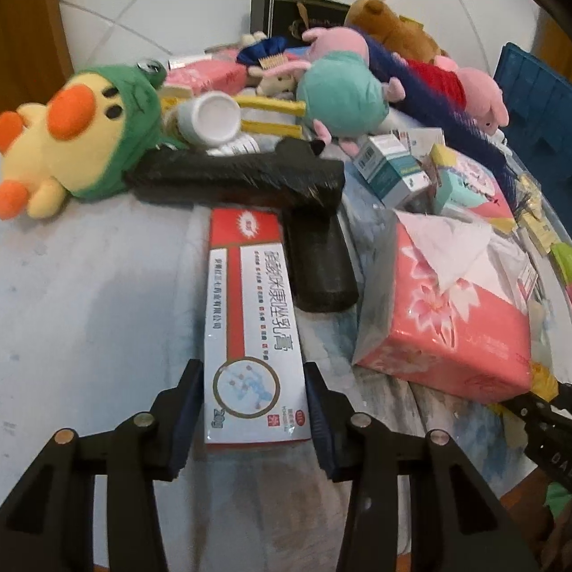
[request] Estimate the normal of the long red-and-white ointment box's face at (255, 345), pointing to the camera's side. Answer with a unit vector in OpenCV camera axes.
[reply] [0.15, -0.60, -0.79]
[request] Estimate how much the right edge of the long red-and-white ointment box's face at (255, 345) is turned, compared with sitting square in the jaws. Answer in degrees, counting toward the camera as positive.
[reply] -1
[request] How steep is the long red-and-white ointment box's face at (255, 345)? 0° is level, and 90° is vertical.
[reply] 7°.
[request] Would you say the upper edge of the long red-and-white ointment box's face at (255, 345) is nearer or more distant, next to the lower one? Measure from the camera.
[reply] More distant.
